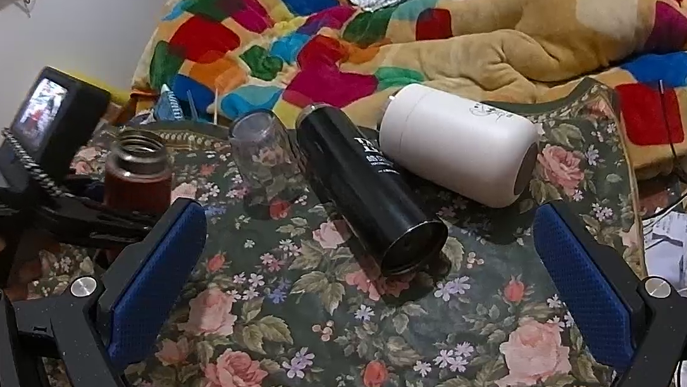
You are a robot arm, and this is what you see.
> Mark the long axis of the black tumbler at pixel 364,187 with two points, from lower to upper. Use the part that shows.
420,268 and 309,105
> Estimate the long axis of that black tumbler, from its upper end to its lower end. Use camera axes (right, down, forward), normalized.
x=0.39, y=0.65, z=-0.65
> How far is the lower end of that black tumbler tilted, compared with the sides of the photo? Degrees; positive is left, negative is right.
-34
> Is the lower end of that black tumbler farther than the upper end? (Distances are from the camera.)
no
